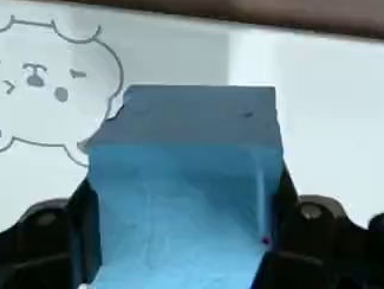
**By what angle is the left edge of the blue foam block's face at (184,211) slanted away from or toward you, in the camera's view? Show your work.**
Normal (right, down, forward): x=-0.11, y=0.33, z=-0.94
Result: away from me by 7°

